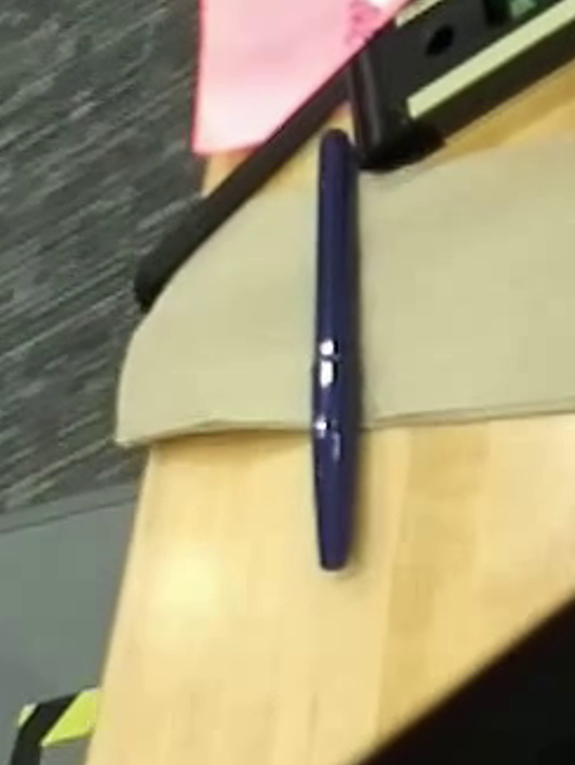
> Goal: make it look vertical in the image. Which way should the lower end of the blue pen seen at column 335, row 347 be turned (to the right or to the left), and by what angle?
Turn it to the right by 1 deg
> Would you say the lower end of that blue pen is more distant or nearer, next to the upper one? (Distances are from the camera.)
Nearer
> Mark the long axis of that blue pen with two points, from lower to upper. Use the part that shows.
column 333, row 569 and column 338, row 130
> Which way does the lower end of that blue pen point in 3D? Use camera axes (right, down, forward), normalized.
(-0.01, 0.85, -0.53)
